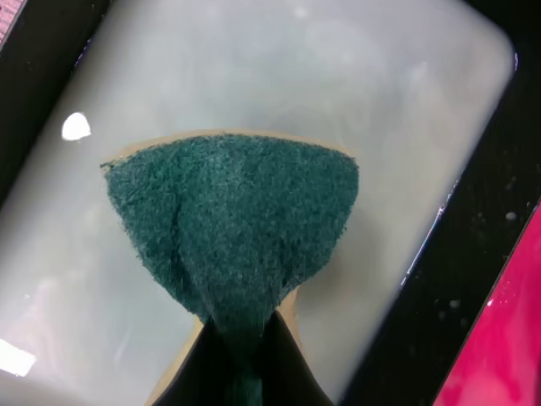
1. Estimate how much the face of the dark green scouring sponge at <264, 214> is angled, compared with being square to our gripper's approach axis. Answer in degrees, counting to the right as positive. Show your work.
Normal (right, down, forward): [0.21, 0.02, -0.98]
Fingers: [-0.05, -0.45, 0.89]
Result: 10
